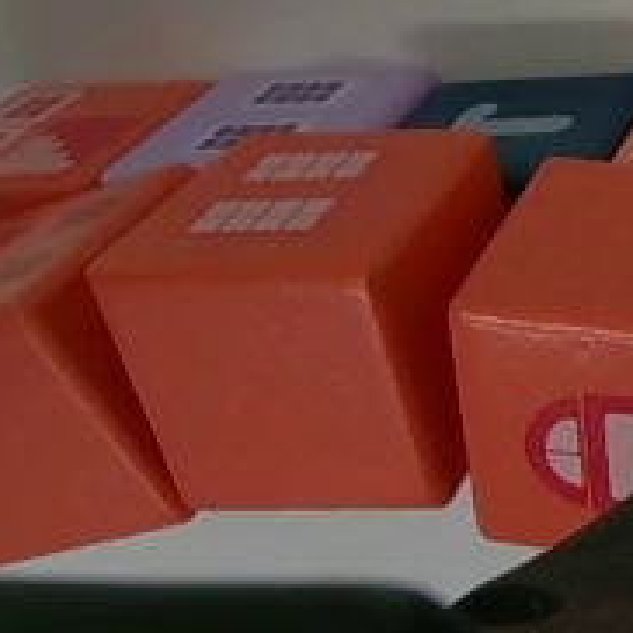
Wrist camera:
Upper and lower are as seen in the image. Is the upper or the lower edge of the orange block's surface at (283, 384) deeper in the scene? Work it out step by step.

Normal (right, down, forward): x=-0.44, y=0.54, z=-0.72
Result: lower

